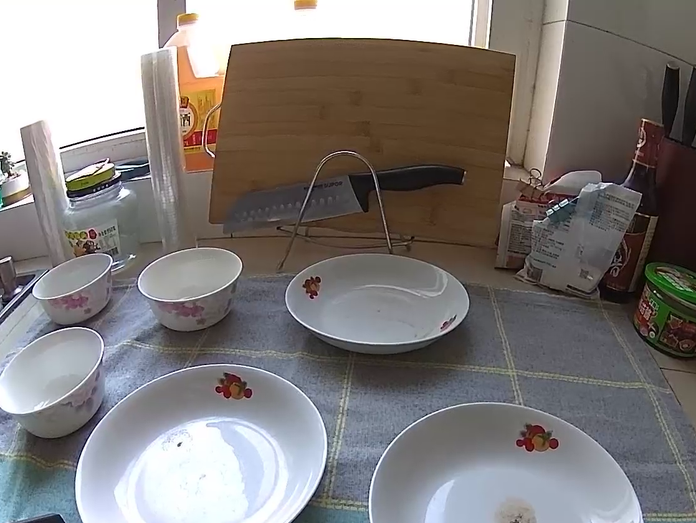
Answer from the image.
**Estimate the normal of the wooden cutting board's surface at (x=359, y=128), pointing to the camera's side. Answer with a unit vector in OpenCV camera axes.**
x=-0.18, y=0.05, z=-0.98

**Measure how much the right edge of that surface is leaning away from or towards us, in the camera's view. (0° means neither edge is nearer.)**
9 degrees towards us

